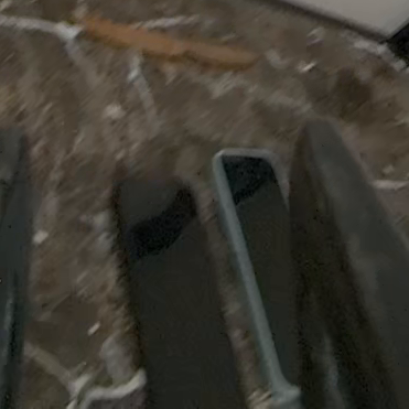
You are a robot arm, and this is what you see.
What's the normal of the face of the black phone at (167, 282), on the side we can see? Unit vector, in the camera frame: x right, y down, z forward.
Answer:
(0.66, -0.39, -0.64)
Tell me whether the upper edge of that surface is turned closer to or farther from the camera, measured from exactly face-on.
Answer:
farther
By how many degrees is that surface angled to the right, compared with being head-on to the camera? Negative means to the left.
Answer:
42
